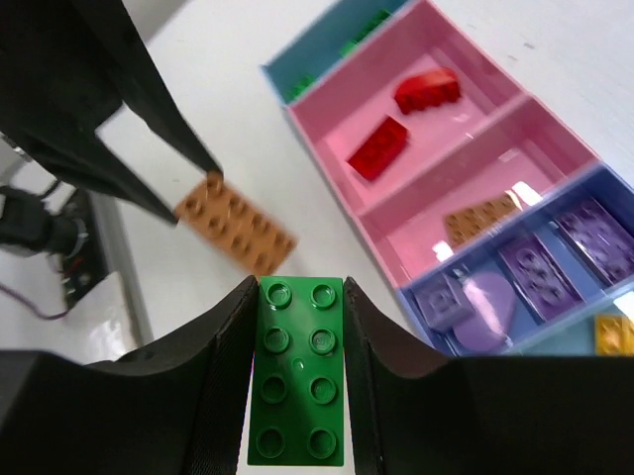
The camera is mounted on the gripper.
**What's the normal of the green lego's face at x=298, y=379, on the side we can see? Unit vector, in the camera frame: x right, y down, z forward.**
x=0.01, y=-0.36, z=-0.93

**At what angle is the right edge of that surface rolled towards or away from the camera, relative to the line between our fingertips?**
1° away

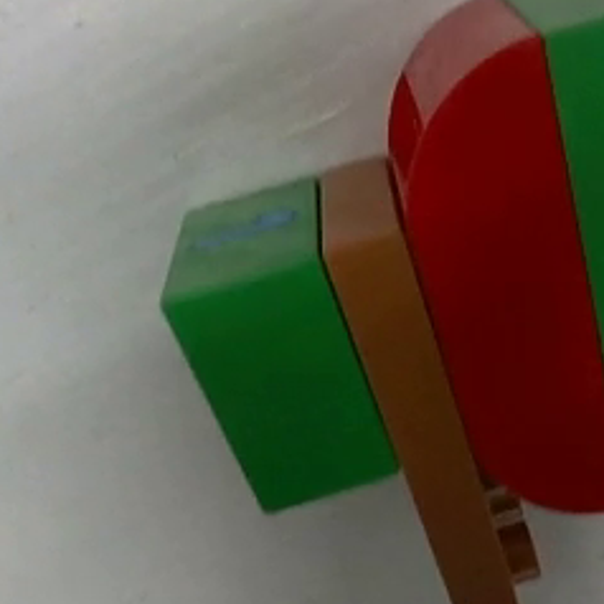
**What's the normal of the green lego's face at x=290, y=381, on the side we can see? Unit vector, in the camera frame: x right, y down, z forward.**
x=-0.01, y=0.40, z=-0.92

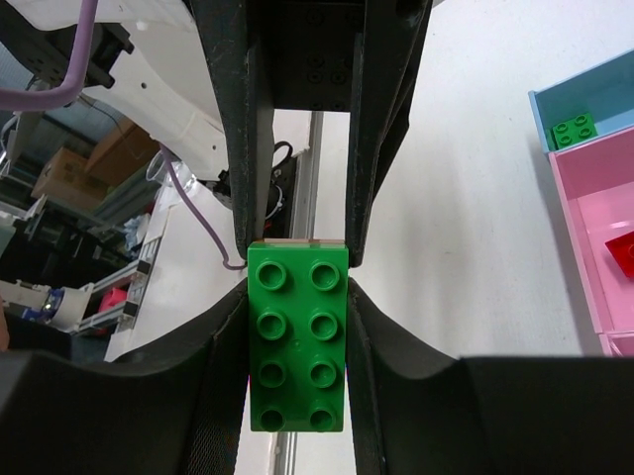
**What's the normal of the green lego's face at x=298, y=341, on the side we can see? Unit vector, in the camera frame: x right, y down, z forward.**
x=-0.01, y=0.11, z=-0.99

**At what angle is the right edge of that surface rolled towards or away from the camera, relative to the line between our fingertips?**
0°

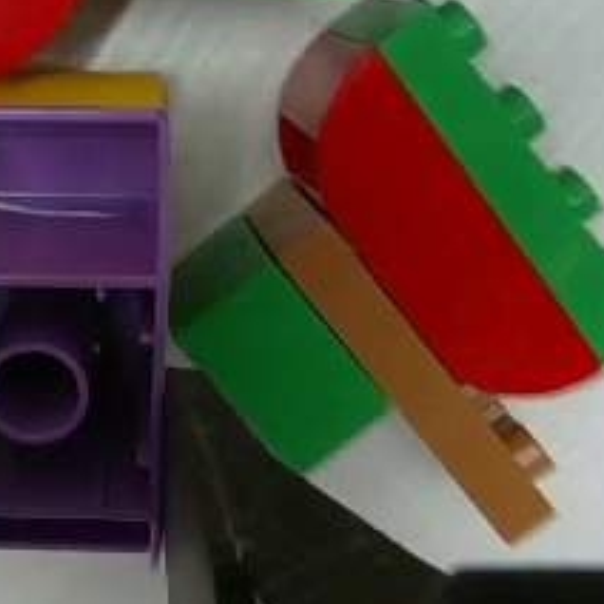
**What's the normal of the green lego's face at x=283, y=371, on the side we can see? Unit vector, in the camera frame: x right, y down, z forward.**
x=0.19, y=0.31, z=-0.93

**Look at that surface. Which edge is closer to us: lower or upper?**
Upper

